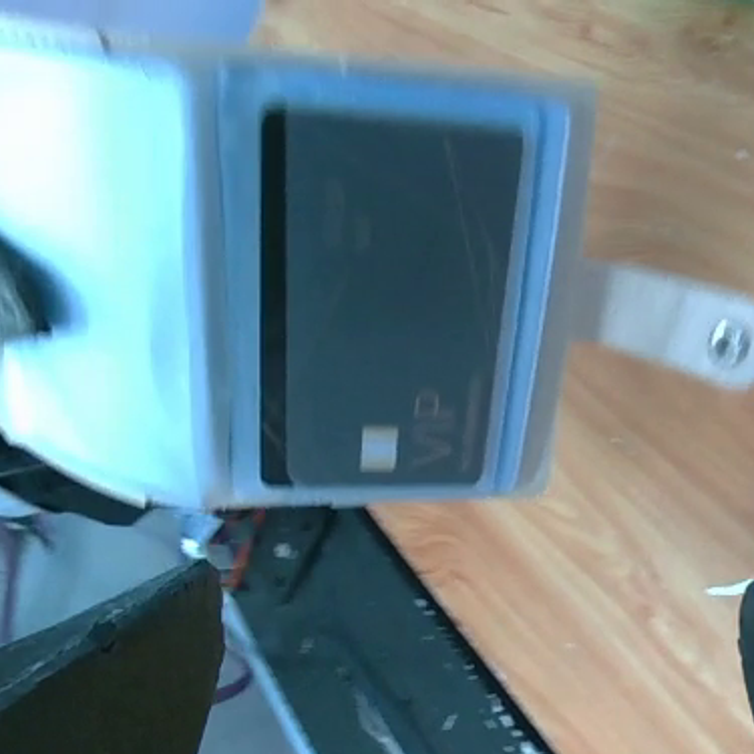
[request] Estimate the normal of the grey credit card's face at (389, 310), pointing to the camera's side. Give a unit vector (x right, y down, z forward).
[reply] [0.15, 0.38, -0.91]
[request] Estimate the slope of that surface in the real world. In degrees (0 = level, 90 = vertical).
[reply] 70°
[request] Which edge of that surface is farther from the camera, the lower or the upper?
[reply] lower
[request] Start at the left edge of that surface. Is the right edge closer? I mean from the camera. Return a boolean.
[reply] false
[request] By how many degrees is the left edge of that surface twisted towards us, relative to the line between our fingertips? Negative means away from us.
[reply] 17
